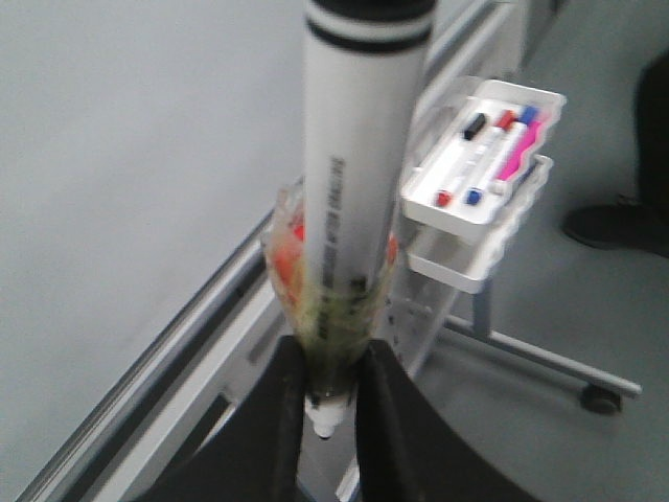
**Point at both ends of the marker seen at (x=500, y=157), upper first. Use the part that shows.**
(x=534, y=107) and (x=468, y=204)

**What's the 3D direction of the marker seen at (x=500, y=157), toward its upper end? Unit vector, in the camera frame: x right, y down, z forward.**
x=0.57, y=-0.71, z=0.41

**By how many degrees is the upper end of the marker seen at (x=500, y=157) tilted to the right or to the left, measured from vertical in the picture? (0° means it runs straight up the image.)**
to the right by 34°

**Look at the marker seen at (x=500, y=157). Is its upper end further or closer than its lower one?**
further

